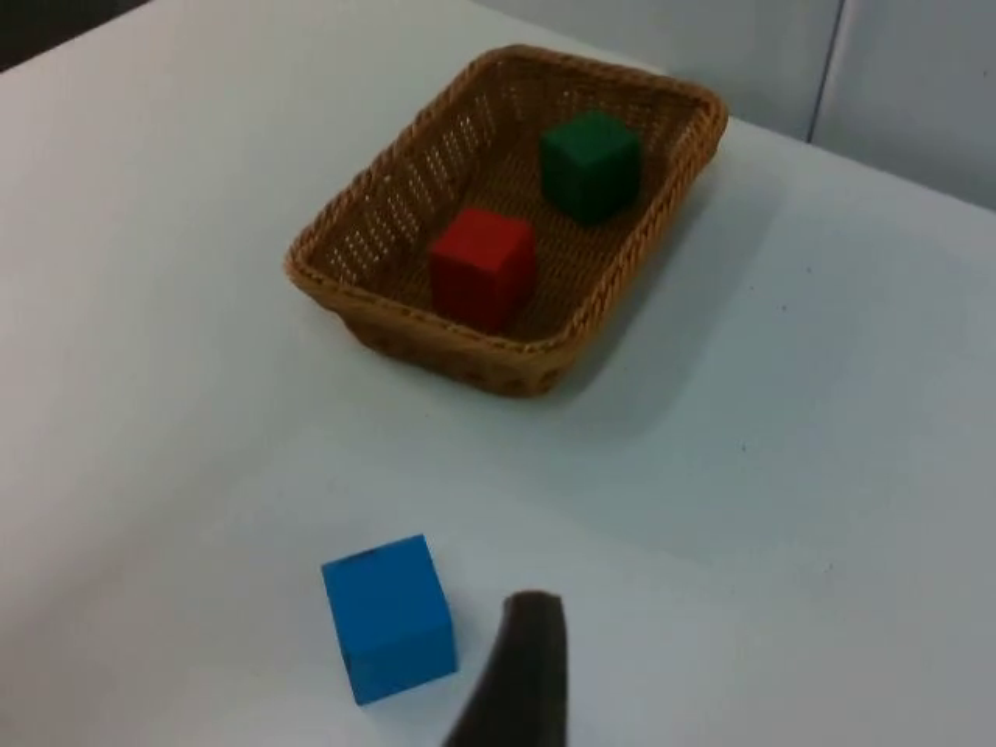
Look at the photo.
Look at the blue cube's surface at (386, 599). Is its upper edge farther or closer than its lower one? Farther
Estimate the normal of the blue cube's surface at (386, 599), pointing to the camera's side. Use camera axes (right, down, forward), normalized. (-0.01, -0.71, -0.71)
